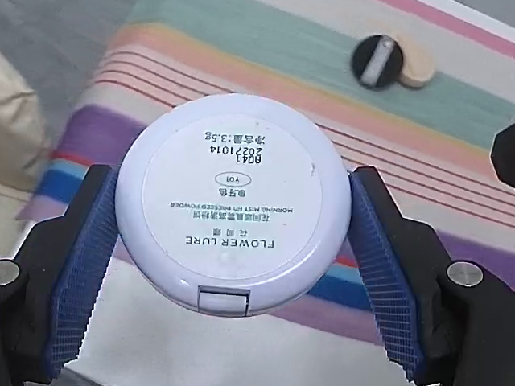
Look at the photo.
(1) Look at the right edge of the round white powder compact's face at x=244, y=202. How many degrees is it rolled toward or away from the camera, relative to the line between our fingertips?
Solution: Away by 2 degrees.
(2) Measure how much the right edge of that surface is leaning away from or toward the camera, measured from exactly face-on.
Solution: Away by 5 degrees.
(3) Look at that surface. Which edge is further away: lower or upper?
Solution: Upper.
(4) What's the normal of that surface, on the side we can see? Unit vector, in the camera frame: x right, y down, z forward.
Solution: x=0.10, y=-0.31, z=-0.95
